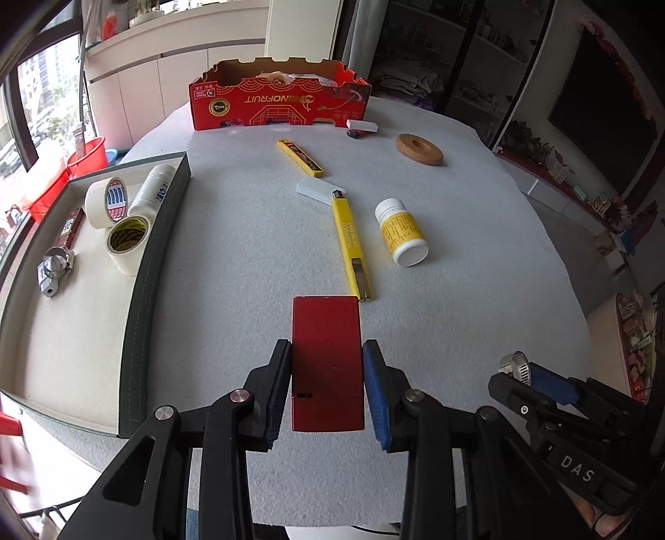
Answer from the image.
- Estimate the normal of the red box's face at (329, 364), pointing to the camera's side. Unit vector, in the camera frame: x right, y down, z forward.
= x=0.07, y=-0.46, z=-0.89
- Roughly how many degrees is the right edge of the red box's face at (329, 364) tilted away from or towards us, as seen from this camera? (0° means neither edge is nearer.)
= 3 deg away from us
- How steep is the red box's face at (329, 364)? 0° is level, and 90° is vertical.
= 9 deg
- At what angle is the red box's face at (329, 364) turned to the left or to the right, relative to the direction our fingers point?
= 2 deg to the right
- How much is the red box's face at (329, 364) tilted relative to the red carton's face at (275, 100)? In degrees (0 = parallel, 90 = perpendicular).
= 85 deg
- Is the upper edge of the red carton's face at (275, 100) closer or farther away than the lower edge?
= closer
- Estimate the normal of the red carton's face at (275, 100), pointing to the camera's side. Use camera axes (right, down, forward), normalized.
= x=0.16, y=0.84, z=-0.52
